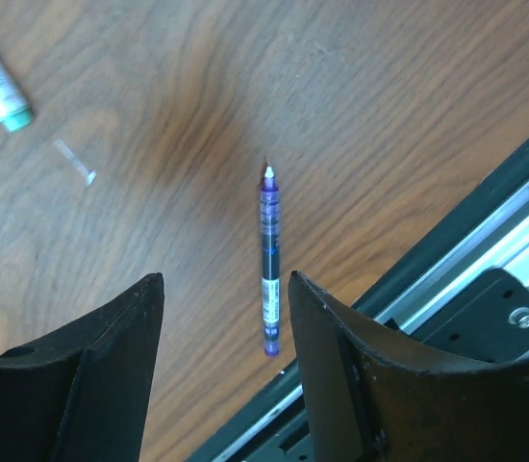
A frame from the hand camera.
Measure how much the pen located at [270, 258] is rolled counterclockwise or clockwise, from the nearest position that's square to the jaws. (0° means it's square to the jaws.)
3 degrees counterclockwise
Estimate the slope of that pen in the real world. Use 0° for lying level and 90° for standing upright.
1 degree
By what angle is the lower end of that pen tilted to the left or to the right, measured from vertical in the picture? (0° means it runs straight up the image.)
0 degrees
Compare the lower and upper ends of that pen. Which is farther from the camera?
the lower end
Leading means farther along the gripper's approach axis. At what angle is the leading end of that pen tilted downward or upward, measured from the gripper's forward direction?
66 degrees upward
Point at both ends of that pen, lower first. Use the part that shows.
[270, 355] and [269, 164]
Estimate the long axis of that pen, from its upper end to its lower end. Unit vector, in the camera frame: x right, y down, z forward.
(0.01, 0.90, 0.43)
